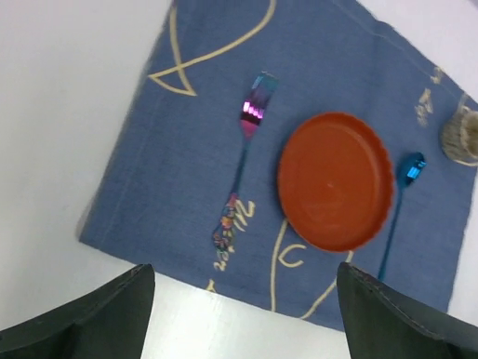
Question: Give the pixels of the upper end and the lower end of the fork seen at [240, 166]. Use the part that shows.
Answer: [263, 71] and [219, 254]

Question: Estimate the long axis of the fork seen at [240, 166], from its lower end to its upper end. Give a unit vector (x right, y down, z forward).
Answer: (0.24, -0.95, 0.19)

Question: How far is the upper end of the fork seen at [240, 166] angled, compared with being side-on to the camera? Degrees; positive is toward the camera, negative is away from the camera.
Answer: -14

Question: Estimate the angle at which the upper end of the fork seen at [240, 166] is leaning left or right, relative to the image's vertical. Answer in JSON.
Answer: {"direction": "right", "degrees": 14}

